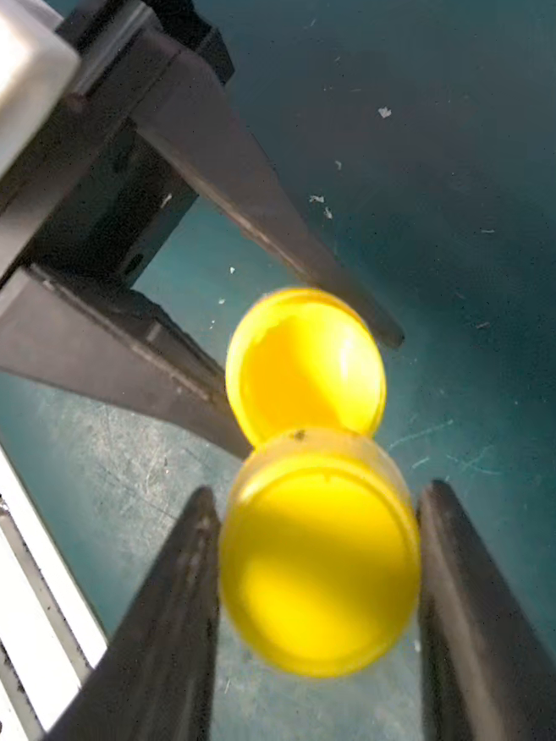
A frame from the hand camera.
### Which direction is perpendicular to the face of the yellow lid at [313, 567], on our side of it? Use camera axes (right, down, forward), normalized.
x=-0.09, y=0.27, z=-0.96

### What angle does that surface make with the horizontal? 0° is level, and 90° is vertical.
23 deg

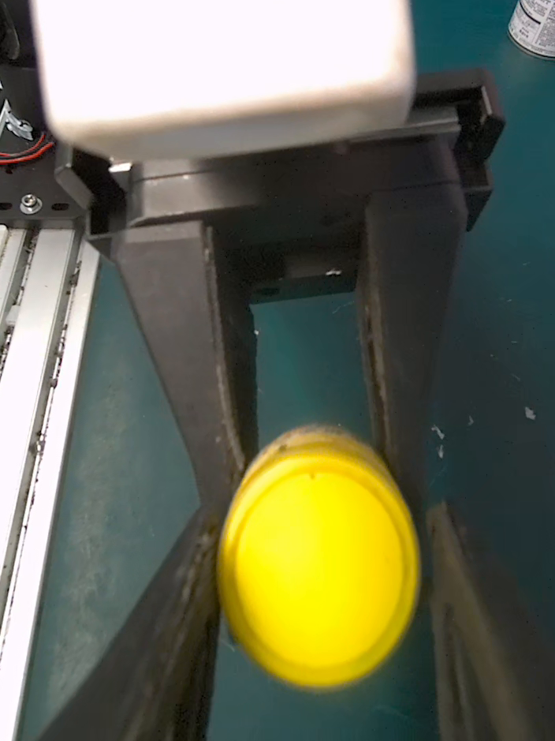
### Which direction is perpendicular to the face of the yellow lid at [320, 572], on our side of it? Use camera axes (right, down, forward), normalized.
x=-0.10, y=0.02, z=-1.00

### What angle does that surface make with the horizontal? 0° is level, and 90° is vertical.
29 deg

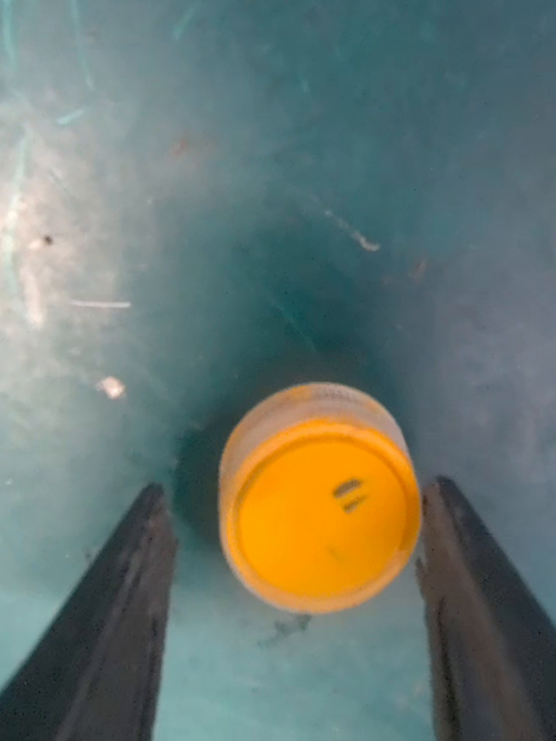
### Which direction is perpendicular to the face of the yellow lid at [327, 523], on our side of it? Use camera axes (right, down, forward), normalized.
x=0.05, y=0.45, z=-0.89

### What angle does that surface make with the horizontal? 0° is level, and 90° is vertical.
2 deg

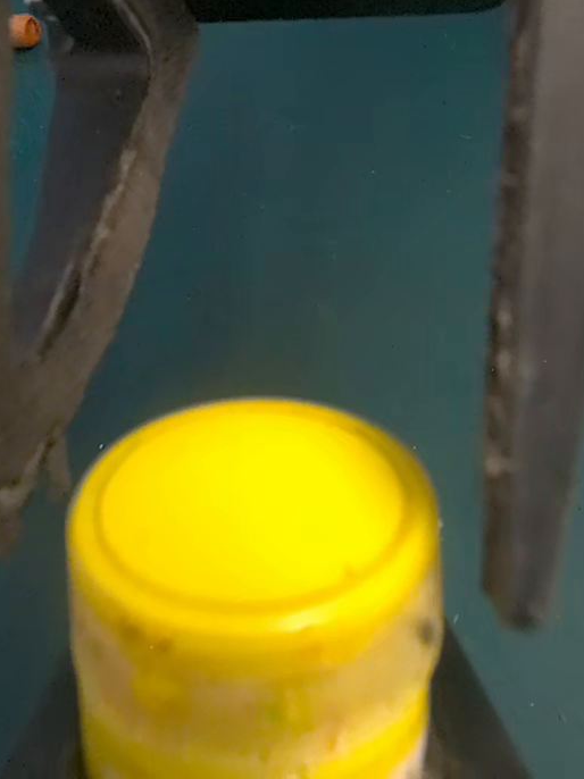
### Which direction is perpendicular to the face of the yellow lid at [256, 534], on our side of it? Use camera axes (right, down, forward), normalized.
x=-0.06, y=-0.74, z=-0.67

